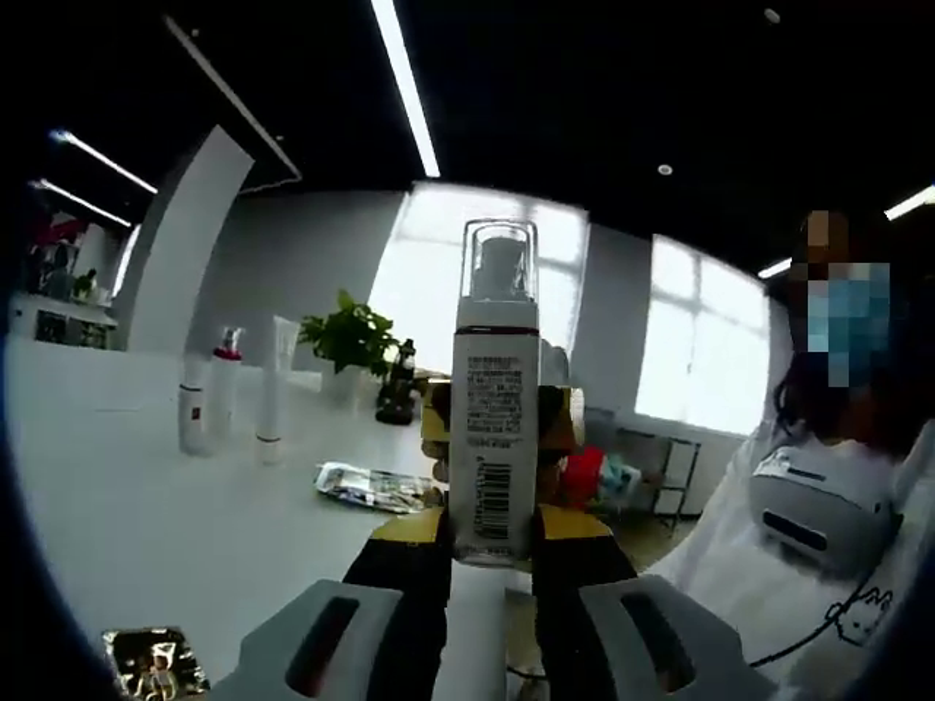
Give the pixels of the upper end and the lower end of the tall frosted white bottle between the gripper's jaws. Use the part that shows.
(500, 219) and (489, 565)
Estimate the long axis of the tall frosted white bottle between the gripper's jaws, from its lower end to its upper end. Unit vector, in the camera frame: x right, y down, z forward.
[0.04, -0.98, 0.17]
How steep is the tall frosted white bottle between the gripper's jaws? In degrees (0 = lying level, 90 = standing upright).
79 deg.
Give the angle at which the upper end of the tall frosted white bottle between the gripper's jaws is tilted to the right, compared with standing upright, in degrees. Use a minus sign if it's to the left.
-10
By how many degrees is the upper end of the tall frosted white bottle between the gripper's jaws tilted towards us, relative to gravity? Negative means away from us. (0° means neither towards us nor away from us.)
-4
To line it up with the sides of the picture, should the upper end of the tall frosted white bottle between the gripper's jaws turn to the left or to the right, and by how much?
Turn it 2 deg to the left.
